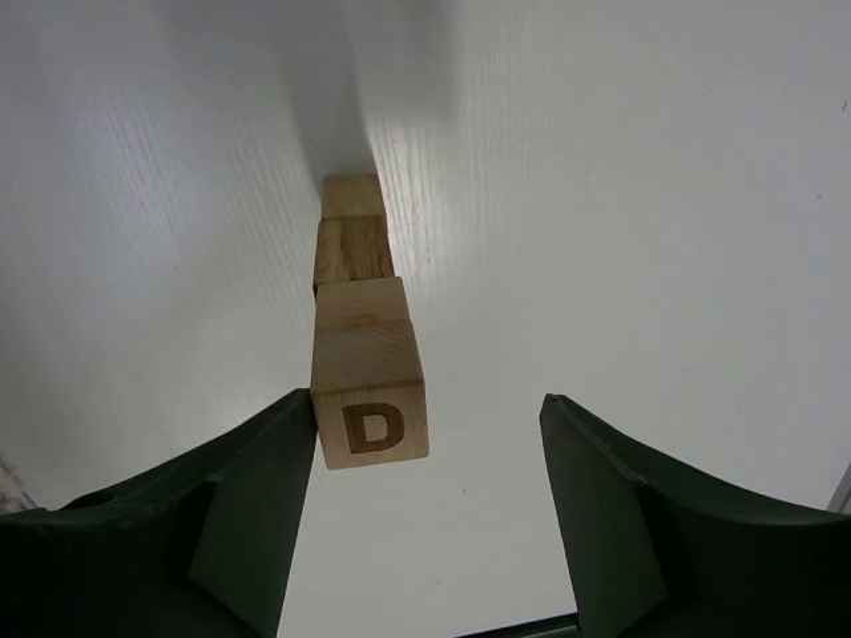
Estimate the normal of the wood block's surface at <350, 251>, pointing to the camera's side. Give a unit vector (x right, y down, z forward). (-0.05, -0.83, -0.55)
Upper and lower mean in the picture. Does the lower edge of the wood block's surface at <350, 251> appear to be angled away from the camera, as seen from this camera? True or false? False
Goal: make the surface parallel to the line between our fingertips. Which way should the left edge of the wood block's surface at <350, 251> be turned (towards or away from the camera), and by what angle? Turn it towards the camera by 3 deg
